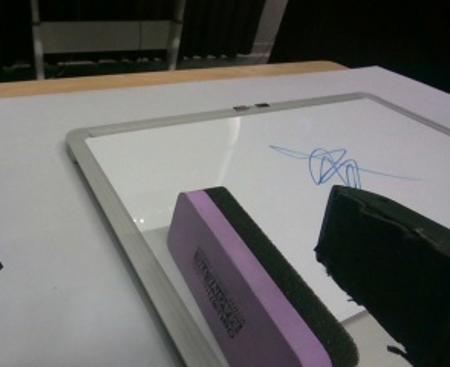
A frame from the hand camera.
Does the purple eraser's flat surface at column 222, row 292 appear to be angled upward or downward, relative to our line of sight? Down.
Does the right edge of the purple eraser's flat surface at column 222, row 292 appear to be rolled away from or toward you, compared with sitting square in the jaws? Toward.
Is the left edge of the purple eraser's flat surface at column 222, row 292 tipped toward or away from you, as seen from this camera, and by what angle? 58° away.
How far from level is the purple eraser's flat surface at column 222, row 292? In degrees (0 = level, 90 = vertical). 85°.
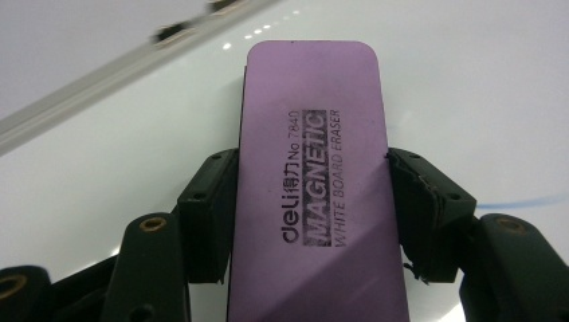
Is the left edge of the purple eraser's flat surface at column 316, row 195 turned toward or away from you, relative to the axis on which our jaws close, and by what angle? 0°.
